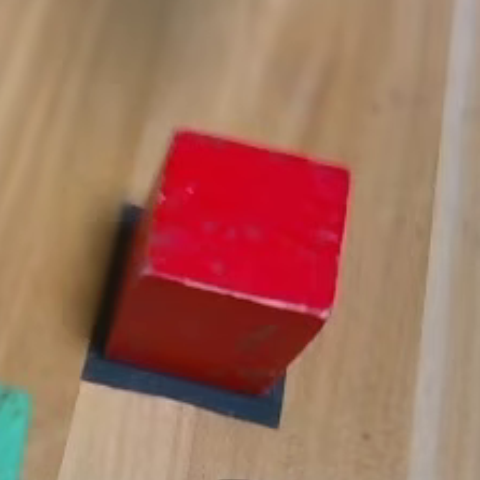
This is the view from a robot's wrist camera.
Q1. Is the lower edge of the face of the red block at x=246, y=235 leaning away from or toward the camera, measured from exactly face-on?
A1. toward the camera

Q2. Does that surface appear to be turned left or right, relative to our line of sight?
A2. right

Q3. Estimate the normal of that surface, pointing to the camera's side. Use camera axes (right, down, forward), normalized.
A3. x=0.24, y=-0.51, z=-0.82

